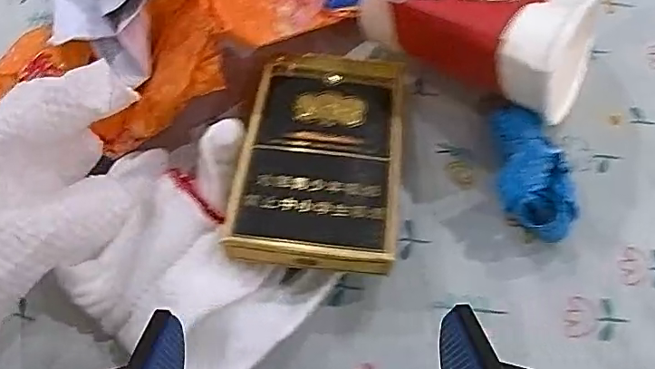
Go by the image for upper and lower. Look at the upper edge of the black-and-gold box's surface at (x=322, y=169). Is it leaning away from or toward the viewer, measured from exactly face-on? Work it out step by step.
Normal (right, down, forward): (0.03, -0.58, -0.82)
Result: away from the viewer

